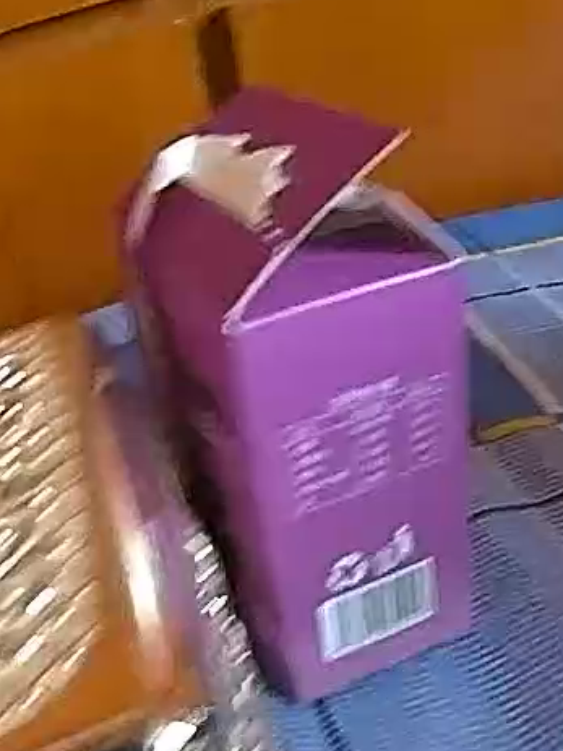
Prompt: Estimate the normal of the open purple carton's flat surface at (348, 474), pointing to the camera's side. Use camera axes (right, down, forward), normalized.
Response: [0.39, 0.35, -0.85]

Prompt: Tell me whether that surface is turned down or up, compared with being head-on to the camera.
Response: Down

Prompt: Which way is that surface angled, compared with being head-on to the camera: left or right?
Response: Right

